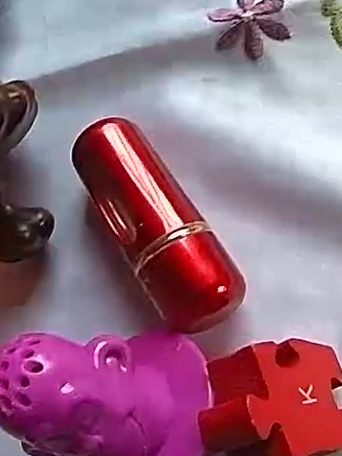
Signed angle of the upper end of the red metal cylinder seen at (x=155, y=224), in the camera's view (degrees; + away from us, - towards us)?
23
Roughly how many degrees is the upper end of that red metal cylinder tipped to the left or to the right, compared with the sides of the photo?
31 degrees to the left.
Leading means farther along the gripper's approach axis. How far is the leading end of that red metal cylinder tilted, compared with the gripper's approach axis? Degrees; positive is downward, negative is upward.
-31
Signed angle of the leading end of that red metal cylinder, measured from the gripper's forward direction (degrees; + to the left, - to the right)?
32
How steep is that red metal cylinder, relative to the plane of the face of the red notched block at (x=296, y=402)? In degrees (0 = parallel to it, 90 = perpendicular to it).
11 degrees.
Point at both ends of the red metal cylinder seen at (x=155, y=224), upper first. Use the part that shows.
(x=94, y=122) and (x=218, y=324)
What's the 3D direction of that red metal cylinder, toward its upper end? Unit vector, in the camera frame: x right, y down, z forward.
[-0.49, -0.80, 0.35]
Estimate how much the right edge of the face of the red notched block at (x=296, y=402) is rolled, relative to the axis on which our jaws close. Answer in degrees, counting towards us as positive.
-41
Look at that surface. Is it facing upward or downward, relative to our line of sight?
Upward.
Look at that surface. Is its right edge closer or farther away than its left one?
Farther away.
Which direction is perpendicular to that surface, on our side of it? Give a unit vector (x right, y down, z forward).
[0.67, -0.43, -0.60]
